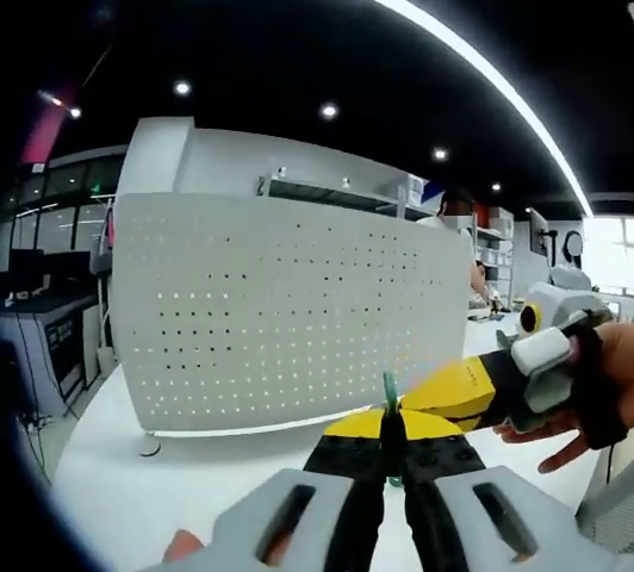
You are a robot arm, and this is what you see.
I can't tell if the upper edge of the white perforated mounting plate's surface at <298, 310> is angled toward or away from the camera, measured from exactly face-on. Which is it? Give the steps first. Normal (right, down, forward): (0.33, 0.09, -0.94)
Result: Toward
